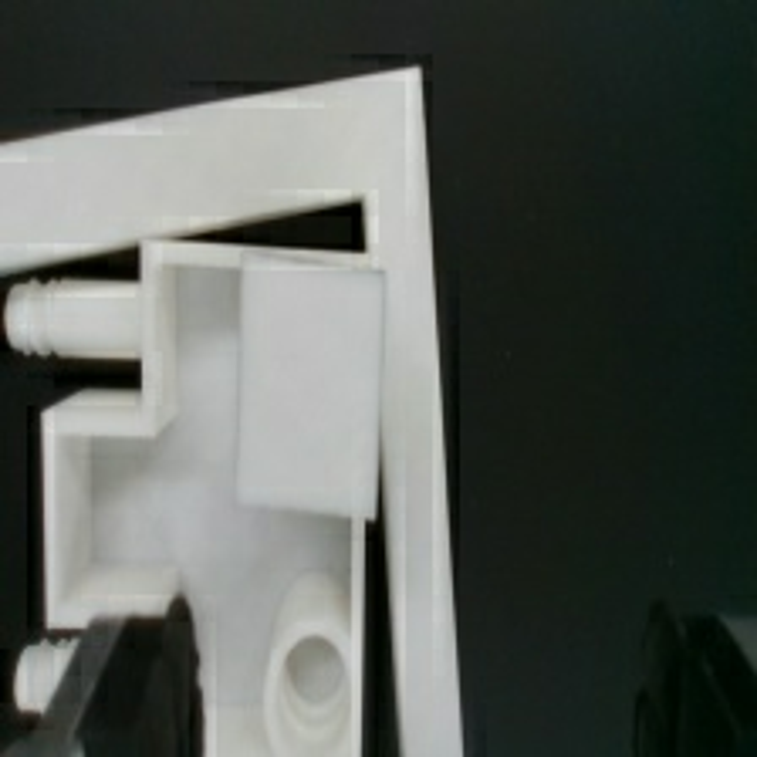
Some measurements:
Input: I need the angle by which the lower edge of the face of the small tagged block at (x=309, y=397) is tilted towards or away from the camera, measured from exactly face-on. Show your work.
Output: Normal (right, down, forward): x=0.04, y=0.11, z=-0.99
Result: 7 degrees away
